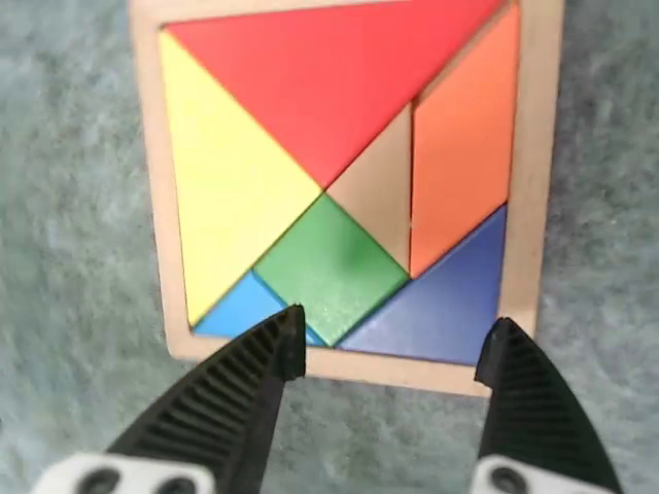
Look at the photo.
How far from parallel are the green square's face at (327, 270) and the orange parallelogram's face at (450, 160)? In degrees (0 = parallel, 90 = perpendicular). 2 degrees.
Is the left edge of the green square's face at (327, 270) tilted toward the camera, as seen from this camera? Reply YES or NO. NO
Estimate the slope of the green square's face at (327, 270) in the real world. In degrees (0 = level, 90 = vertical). 1 degree.
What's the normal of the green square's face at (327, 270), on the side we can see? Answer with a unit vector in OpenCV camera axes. (-0.32, 0.22, -0.92)
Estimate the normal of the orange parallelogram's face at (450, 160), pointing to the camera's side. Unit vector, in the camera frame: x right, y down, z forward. (-0.34, 0.24, -0.91)
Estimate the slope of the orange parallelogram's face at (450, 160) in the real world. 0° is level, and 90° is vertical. 1 degree.
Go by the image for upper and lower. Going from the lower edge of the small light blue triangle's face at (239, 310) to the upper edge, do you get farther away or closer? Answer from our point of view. Closer.
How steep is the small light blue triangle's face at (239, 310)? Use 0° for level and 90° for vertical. 2 degrees.
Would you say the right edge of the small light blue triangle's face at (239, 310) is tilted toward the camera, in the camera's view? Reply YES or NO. YES
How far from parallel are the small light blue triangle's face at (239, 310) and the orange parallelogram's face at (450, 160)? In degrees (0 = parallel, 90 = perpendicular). 2 degrees.
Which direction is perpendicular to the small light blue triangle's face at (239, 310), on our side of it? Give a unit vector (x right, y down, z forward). (-0.34, 0.21, -0.92)
